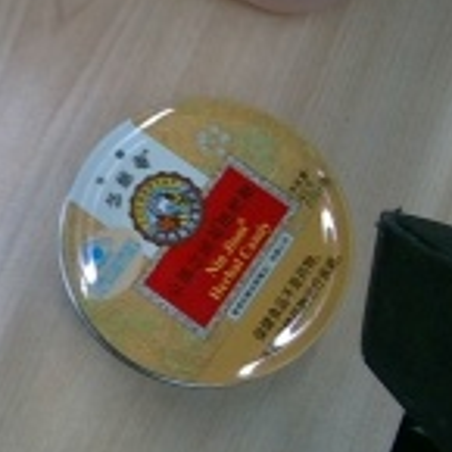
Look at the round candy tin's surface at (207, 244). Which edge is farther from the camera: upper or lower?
The upper edge.
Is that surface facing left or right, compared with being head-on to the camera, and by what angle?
Right by 13 degrees.
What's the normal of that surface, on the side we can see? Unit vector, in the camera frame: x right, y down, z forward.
[0.24, -0.18, -0.96]
